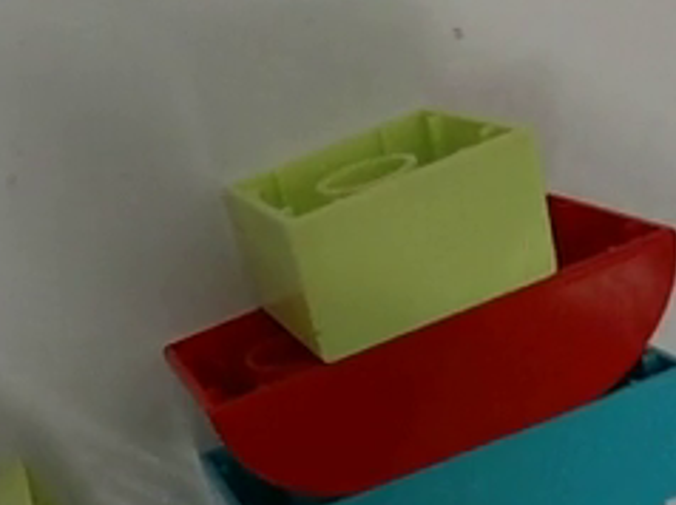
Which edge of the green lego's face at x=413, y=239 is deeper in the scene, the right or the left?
Right

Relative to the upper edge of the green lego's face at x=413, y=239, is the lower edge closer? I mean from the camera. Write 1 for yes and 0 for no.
0

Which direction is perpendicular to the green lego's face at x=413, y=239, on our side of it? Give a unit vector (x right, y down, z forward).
[0.34, 0.18, -0.93]

